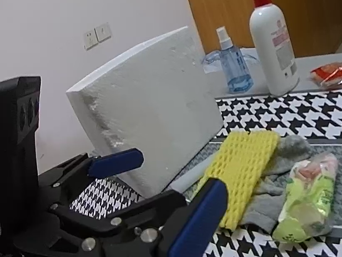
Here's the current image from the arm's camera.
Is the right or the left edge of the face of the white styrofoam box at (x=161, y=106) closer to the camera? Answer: Left.
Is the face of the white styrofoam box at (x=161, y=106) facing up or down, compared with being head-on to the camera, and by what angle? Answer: 2° down.
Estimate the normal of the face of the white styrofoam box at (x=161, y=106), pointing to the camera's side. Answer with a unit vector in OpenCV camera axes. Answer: [0.52, 0.09, -0.85]
